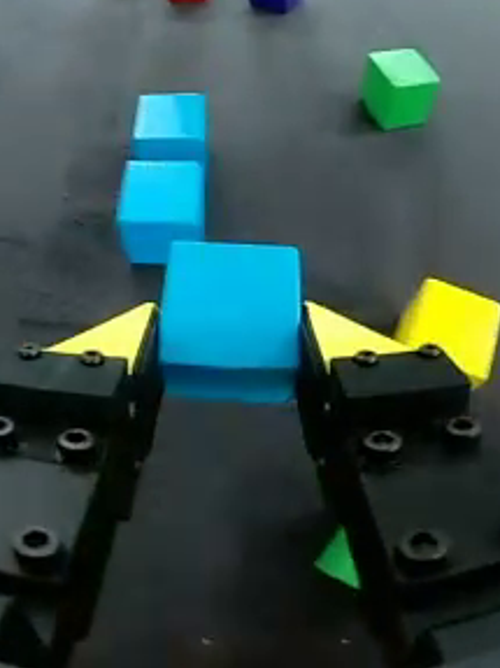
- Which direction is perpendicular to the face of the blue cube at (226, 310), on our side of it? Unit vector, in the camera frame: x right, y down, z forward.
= (0.04, -0.40, -0.91)
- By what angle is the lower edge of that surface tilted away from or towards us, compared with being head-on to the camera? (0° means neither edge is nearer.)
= 26 deg towards
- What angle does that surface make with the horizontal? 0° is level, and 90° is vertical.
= 1 deg
